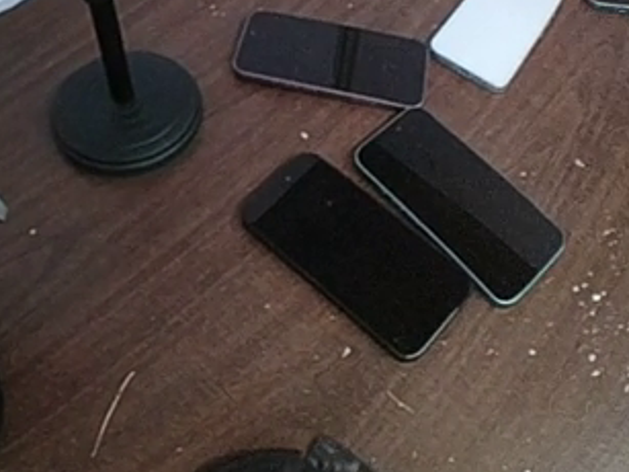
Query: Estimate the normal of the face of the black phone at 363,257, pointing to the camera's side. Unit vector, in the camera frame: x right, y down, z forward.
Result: x=0.08, y=-0.50, z=-0.86
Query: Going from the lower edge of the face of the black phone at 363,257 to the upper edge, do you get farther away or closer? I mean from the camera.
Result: Farther away.
